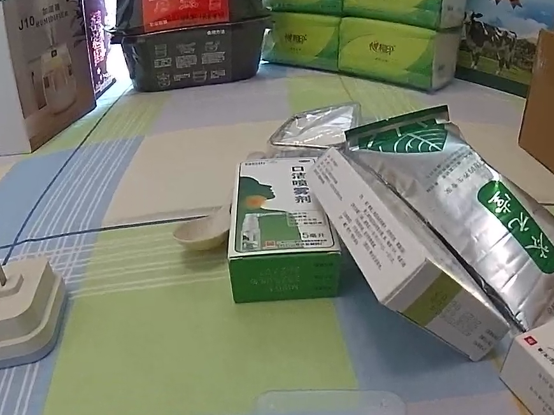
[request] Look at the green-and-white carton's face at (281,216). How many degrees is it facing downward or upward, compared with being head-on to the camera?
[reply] 58° upward
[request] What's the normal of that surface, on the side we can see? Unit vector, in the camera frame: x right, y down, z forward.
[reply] (-0.04, -0.86, -0.51)
